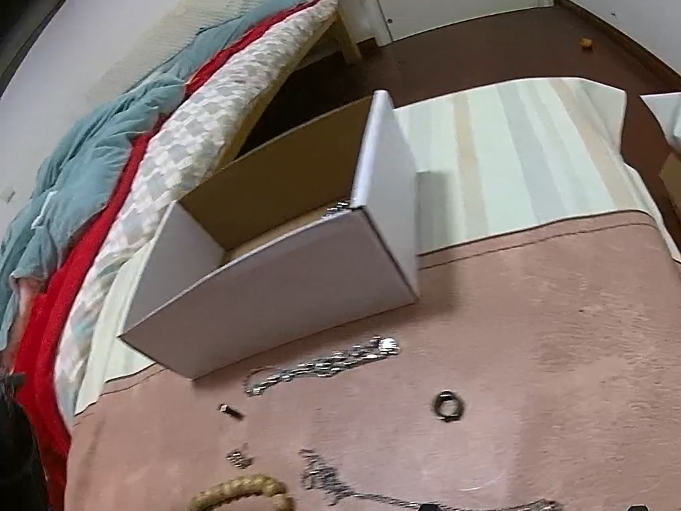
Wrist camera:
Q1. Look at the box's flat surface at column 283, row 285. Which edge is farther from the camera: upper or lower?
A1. Lower

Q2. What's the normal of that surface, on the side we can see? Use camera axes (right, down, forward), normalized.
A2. x=-0.07, y=0.73, z=-0.68

